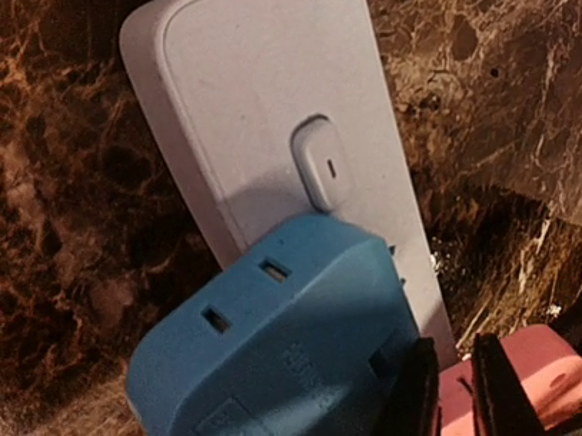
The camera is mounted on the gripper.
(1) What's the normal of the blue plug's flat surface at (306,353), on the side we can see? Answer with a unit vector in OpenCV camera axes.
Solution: (0.58, 0.28, -0.76)
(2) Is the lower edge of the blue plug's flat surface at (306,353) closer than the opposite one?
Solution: No.
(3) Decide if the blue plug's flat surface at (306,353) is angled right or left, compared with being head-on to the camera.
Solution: Right.
